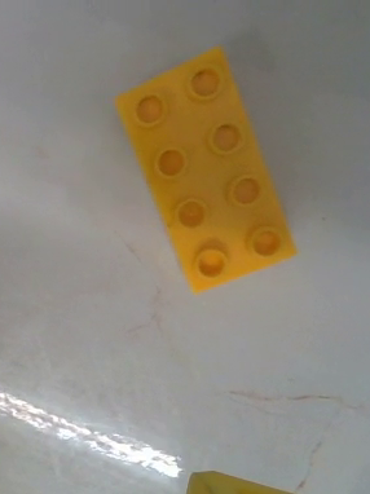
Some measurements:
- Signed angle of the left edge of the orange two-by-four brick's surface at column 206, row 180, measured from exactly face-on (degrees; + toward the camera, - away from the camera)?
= 7
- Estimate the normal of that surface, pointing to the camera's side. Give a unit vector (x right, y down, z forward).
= (0.09, 0.14, -0.99)
